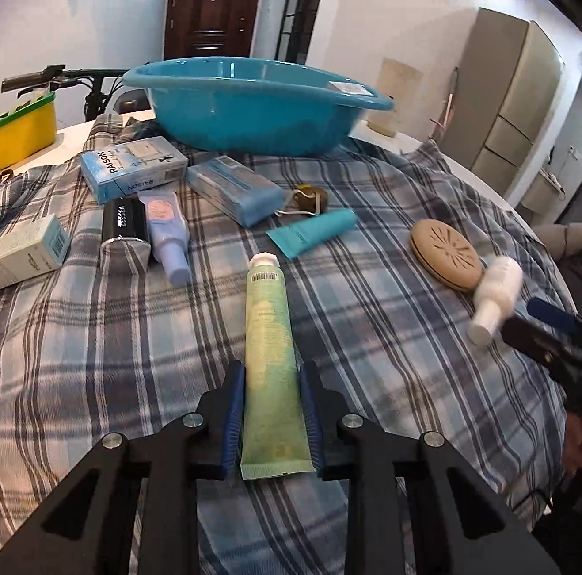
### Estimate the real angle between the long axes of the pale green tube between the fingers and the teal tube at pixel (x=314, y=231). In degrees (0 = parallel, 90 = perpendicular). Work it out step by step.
Ends: upper (x=264, y=253); lower (x=278, y=478)
Axis, lower to upper (right, down, forward): x=-0.10, y=-0.74, z=0.67
Other ends: right (x=355, y=214); left (x=273, y=249)
Other axis, left to right: x=0.82, y=-0.42, z=0.39
Result: 61°

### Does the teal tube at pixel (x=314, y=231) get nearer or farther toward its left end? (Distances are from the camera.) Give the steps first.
Ends: left (x=273, y=249); right (x=355, y=214)
Axis, right to left (right, down, forward): x=-0.82, y=0.42, z=-0.39
Result: Nearer

